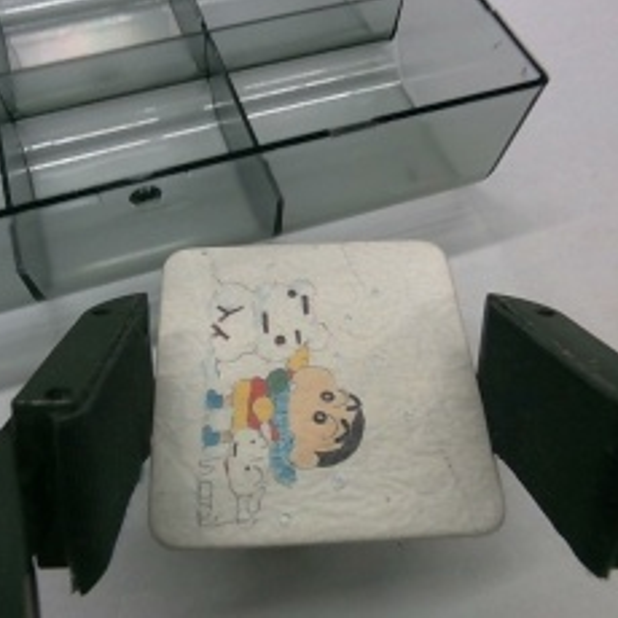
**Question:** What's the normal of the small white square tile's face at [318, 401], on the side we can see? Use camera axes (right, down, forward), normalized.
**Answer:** x=0.06, y=-0.45, z=-0.89

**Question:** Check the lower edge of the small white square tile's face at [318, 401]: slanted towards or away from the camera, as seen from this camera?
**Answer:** towards

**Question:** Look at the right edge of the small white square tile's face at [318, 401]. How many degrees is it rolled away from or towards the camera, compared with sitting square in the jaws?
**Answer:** 0°

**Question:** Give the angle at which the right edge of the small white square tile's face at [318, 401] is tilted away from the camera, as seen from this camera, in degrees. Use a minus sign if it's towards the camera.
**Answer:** 5

